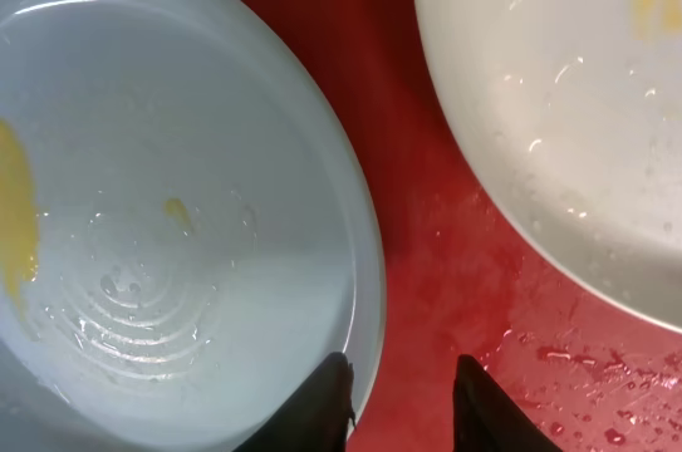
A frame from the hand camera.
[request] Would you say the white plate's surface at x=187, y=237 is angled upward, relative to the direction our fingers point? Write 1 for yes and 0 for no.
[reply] 1
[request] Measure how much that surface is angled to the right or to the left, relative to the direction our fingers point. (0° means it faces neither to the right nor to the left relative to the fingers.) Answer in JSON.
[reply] {"direction": "left", "degrees": 8}
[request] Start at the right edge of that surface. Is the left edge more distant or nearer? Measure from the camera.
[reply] more distant
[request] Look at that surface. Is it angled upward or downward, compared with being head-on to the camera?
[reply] down
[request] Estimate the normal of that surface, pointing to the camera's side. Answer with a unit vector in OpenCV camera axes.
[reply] x=-0.27, y=0.24, z=-0.93
